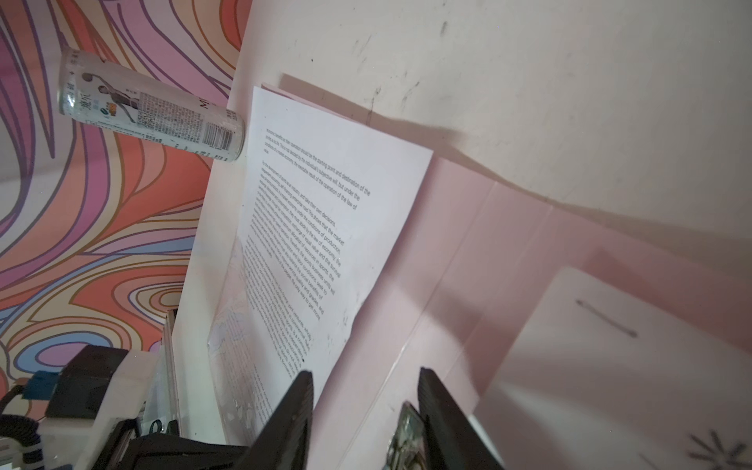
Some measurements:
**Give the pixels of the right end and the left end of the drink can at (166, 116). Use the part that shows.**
(243, 142) and (58, 80)

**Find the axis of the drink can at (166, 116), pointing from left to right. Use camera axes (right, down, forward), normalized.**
x=0.69, y=0.11, z=0.71

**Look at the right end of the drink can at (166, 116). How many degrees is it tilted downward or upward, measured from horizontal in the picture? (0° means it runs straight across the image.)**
down by 18 degrees

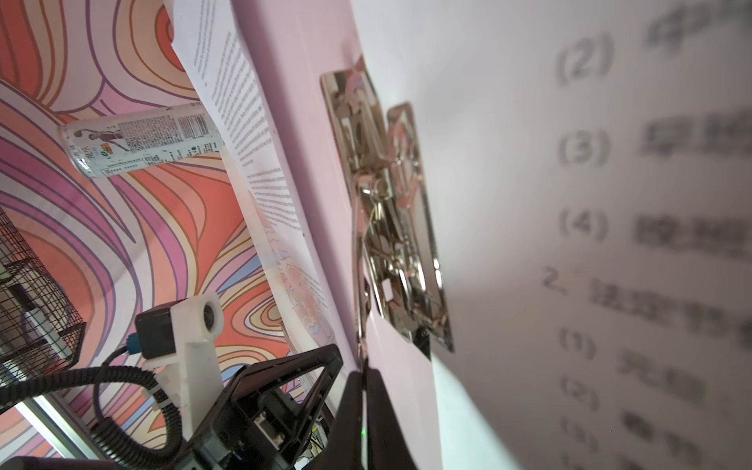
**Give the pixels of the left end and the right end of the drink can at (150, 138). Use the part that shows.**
(68, 155) and (216, 124)

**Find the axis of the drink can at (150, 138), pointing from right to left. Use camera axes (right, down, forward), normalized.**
x=-0.79, y=0.37, z=-0.48

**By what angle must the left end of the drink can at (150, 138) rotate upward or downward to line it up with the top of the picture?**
turn it up by 12 degrees

